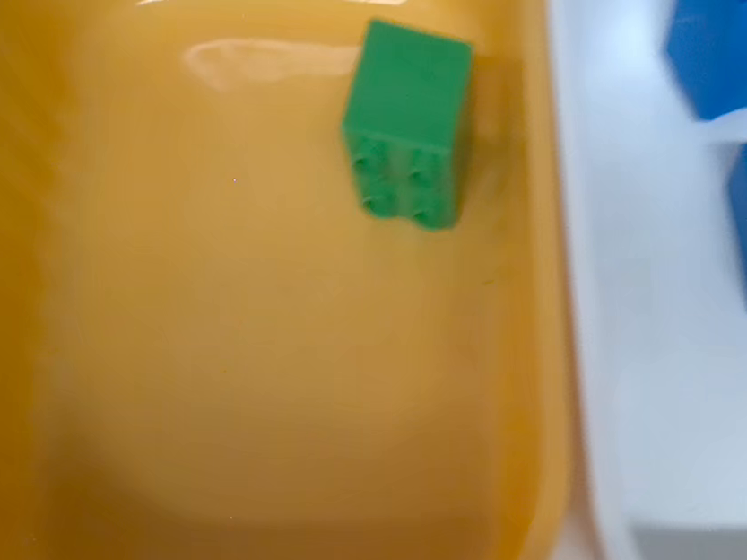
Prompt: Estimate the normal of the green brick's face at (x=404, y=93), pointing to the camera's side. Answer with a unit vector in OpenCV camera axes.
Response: [-0.17, -0.54, -0.83]

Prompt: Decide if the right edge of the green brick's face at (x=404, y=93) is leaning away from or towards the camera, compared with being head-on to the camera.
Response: Towards.

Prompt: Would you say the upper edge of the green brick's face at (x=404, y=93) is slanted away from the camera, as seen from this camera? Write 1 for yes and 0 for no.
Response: 1

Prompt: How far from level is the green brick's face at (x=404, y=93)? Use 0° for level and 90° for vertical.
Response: 1°.

